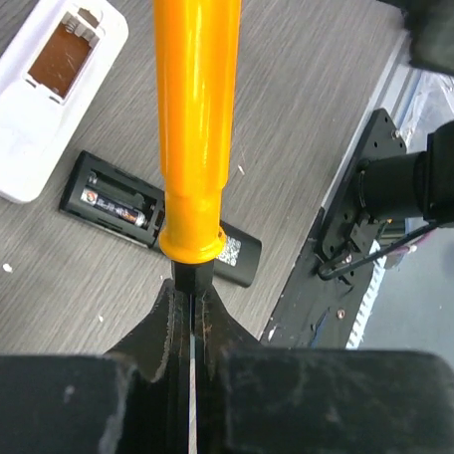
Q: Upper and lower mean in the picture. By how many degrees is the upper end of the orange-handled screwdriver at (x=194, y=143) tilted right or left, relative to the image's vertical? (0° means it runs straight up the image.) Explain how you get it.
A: Ends: upper (x=196, y=0); lower (x=193, y=268)
Result: 1 degree right.
